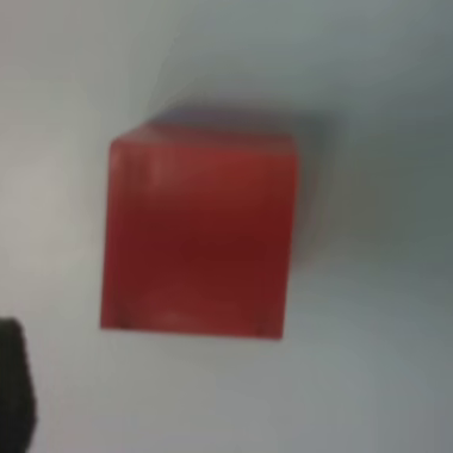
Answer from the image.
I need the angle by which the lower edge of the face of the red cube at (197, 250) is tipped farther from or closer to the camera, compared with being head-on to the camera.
12 degrees farther
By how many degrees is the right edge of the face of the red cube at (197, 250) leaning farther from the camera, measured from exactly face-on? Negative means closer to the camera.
-3
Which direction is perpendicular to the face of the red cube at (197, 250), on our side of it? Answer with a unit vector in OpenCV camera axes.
[-0.01, 0.18, -0.98]
